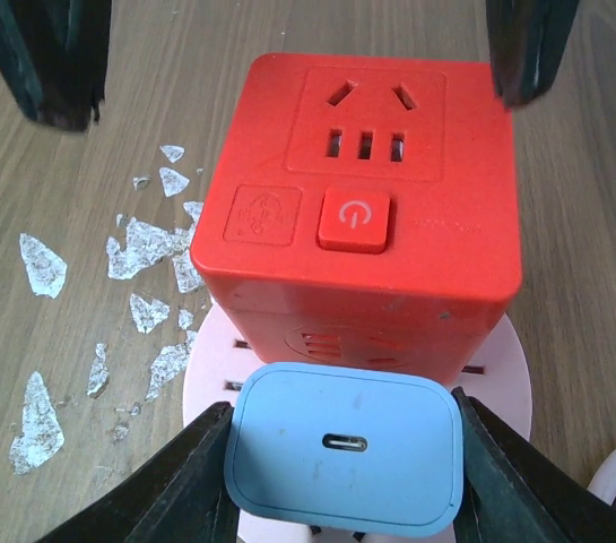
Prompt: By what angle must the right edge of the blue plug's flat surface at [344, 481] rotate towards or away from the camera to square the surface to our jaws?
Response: turn it 1° away from the camera

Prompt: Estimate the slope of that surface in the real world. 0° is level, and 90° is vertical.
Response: 3°

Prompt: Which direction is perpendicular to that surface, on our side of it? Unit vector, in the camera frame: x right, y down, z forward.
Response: [-0.09, -0.48, -0.87]

